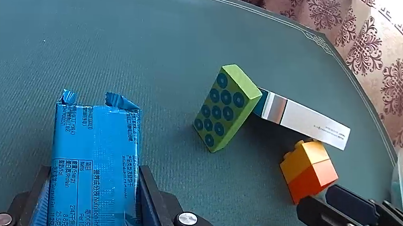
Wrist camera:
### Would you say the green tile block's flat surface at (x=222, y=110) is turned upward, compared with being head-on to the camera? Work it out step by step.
Normal (right, down, forward): [-0.75, 0.23, -0.62]
Result: nope

